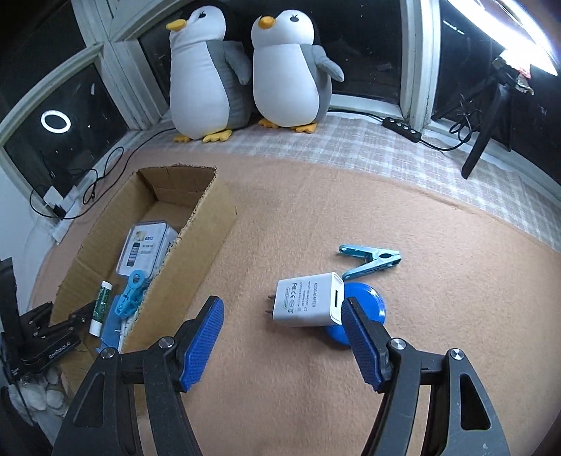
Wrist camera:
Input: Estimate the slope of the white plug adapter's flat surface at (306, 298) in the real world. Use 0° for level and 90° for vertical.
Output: 24°
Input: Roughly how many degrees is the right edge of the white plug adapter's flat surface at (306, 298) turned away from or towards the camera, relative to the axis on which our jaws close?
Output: 33° towards the camera
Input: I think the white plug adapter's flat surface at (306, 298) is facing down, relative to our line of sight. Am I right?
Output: no
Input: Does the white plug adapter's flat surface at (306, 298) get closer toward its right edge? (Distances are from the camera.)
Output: yes
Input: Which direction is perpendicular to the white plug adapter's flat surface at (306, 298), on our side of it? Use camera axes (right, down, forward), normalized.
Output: [-0.55, -0.58, -0.60]
